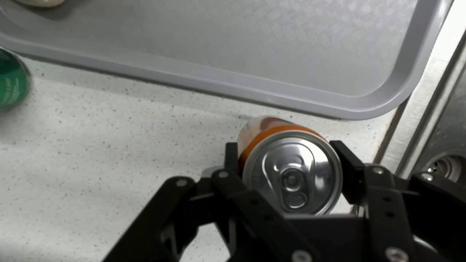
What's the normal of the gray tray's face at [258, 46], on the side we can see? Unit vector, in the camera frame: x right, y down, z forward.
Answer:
x=0.01, y=0.29, z=-0.96
